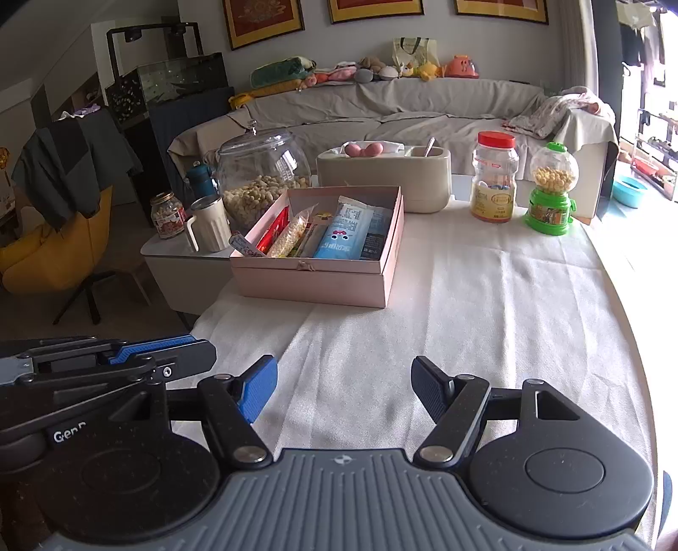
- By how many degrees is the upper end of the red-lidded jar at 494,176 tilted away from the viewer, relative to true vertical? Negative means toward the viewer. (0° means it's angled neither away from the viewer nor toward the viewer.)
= 7
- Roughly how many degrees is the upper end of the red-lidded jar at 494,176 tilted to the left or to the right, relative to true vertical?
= 0 degrees
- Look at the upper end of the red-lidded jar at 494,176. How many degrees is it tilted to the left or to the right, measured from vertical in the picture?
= right by 4 degrees
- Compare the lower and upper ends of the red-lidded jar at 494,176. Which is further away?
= lower
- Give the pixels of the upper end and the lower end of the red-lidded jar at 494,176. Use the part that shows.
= 496,131 and 490,222
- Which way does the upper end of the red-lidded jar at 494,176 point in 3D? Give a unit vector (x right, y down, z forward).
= (-0.09, -0.86, -0.50)
